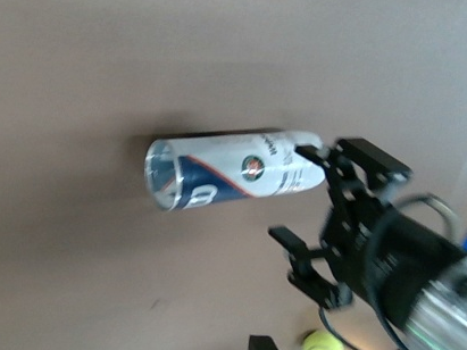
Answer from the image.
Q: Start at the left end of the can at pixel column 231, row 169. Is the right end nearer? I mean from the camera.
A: no
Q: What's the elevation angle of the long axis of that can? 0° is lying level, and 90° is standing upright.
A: 0°
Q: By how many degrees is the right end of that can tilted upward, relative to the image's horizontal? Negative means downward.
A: 6
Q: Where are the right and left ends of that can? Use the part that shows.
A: column 323, row 160 and column 146, row 178
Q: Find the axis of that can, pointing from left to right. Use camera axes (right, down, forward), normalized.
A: [0.82, -0.09, 0.57]
